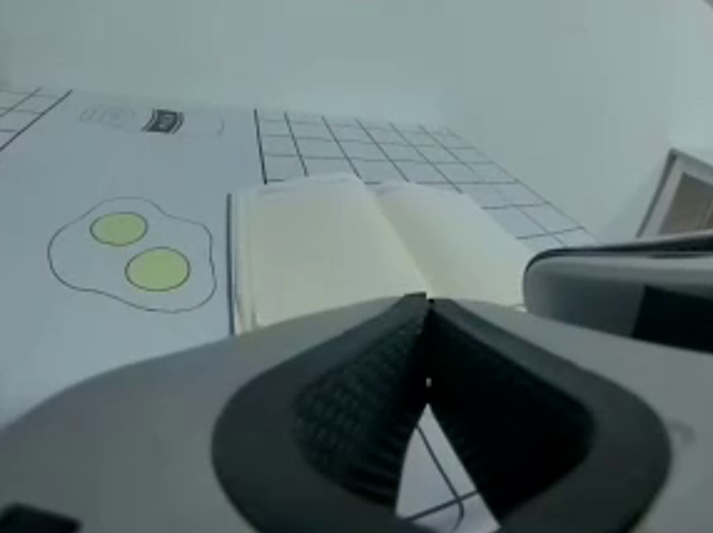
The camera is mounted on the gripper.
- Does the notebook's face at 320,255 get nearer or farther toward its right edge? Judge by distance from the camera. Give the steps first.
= Normal (right, down, forward): [0.14, -0.77, -0.63]
Result: Farther
